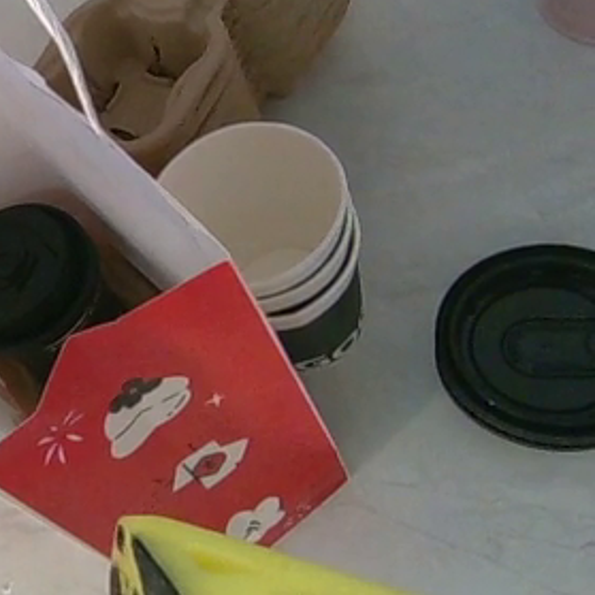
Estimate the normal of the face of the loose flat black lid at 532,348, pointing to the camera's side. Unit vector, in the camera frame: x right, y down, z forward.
[-0.15, -0.29, -0.95]
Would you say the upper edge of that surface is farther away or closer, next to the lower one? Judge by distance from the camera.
Farther away
